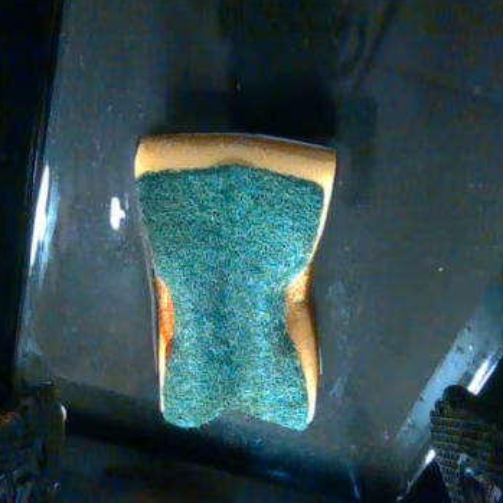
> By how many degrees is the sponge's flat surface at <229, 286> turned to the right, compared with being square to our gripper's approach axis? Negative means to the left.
-4
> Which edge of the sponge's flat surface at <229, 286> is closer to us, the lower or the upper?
Upper.
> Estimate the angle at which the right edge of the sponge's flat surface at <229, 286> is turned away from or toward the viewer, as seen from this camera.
8 deg toward.
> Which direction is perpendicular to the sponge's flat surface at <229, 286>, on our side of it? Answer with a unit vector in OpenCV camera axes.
x=-0.08, y=0.39, z=-0.92
